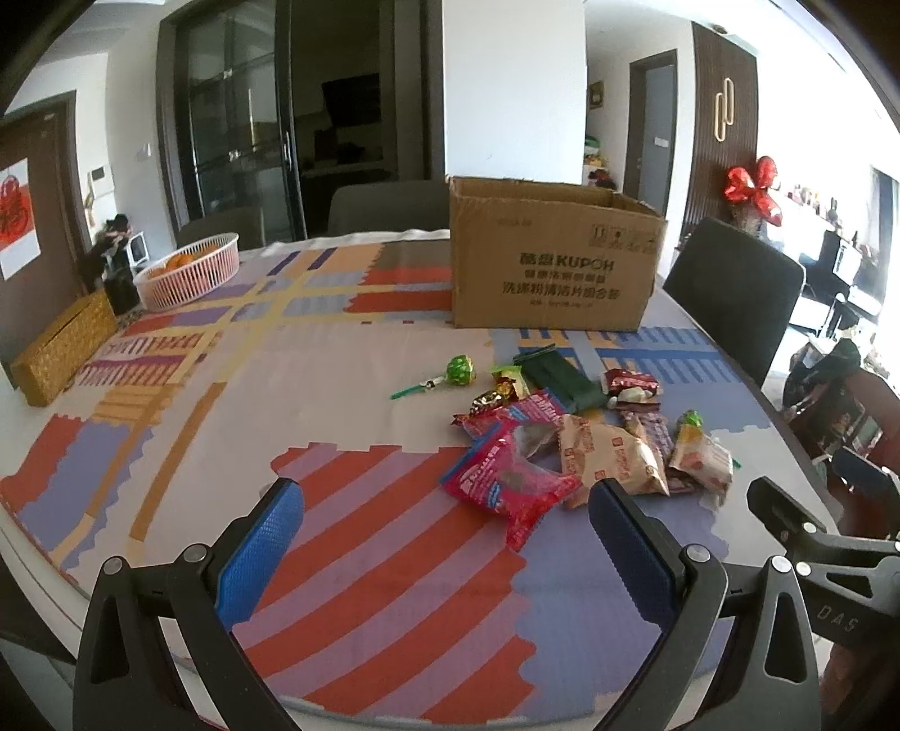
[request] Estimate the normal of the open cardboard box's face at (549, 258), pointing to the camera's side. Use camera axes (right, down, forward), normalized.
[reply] [-0.02, 0.64, -0.77]
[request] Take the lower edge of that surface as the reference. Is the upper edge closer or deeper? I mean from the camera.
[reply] Closer.
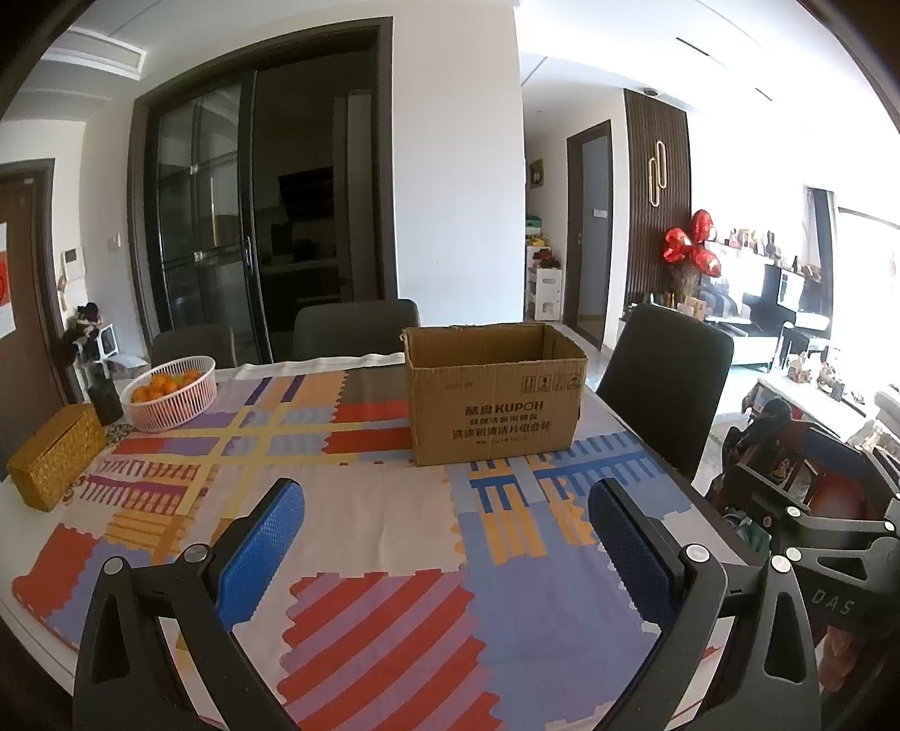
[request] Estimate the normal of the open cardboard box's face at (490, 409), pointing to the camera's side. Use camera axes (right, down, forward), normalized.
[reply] [0.13, 0.44, -0.89]
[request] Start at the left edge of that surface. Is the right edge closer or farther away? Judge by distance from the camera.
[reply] Farther away.
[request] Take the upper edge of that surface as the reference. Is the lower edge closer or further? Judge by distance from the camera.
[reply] Further.
